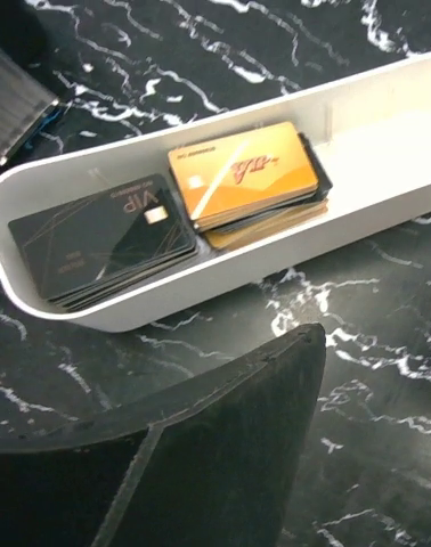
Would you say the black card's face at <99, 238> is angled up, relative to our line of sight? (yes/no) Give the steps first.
Normal (right, down, forward): x=-0.20, y=-0.24, z=-0.95
Result: Yes.
